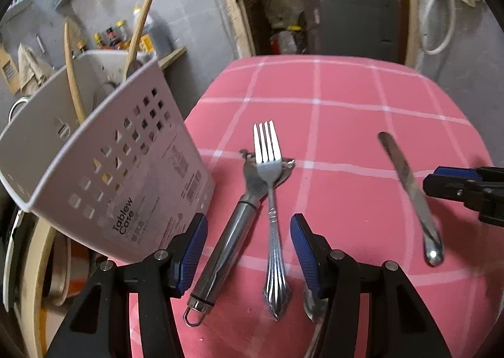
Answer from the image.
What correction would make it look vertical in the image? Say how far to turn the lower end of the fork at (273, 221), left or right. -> Turn it 4° left.
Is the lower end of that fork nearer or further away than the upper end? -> Nearer.
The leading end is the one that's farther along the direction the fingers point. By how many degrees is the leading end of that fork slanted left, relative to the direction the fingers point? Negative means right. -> 0
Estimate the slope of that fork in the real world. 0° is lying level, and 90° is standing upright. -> 1°.
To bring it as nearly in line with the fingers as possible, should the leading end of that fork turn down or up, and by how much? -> Turn it 35° down.
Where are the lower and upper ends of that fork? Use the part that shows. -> (277, 320) and (264, 121)
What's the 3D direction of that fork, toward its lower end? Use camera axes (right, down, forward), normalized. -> (0.01, 0.81, -0.59)
